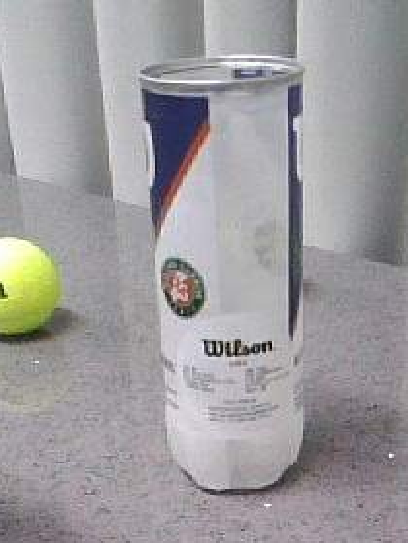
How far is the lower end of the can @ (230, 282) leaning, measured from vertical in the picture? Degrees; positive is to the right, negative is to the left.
2
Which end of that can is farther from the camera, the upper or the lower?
Lower.
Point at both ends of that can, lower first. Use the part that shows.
(237, 488) and (222, 58)
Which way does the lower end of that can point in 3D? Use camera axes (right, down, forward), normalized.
x=0.04, y=0.92, z=0.39
